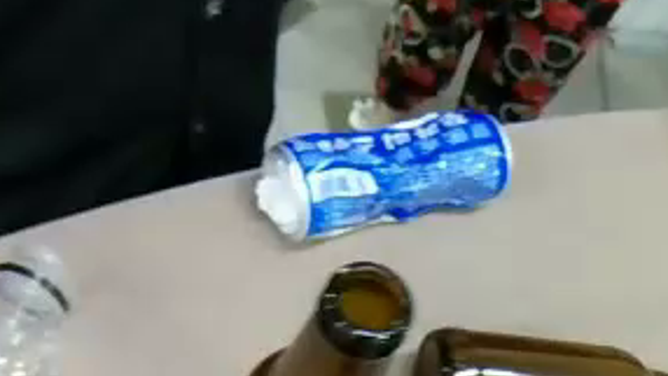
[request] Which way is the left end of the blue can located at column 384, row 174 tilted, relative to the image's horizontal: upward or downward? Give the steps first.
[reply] Ends: left column 257, row 199; right column 511, row 155
Result: down
